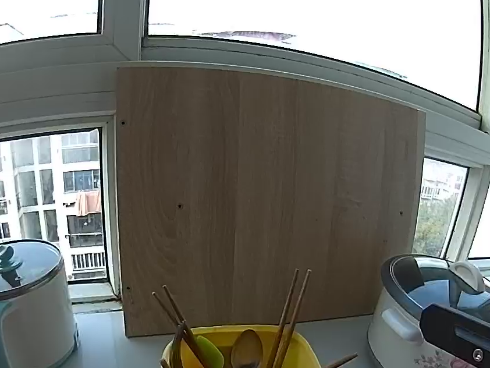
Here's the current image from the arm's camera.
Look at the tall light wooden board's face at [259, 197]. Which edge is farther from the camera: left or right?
Right
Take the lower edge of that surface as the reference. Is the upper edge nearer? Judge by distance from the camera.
Yep
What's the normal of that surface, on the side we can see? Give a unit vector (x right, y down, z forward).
x=0.32, y=0.10, z=-0.94
